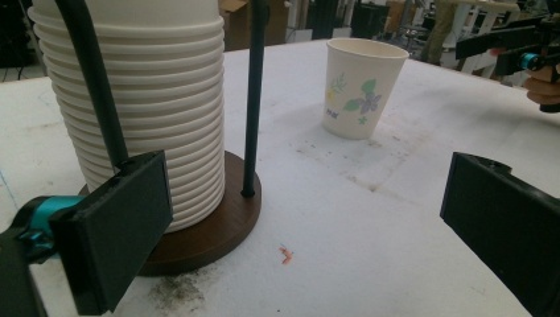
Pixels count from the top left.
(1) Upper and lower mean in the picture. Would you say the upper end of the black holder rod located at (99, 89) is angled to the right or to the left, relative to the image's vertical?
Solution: Left
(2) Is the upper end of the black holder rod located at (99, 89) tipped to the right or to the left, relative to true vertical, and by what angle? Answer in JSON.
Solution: {"direction": "left", "degrees": 2}
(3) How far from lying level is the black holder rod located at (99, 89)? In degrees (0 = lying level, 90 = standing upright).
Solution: 88°
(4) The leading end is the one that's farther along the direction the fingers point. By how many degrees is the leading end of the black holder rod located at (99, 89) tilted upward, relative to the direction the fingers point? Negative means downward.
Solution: -74
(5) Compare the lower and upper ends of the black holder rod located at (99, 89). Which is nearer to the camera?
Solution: Upper
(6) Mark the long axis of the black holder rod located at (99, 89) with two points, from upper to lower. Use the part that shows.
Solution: (73, 0) and (121, 165)
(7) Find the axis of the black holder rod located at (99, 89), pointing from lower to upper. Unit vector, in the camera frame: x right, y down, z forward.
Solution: x=0.06, y=-0.83, z=-0.55
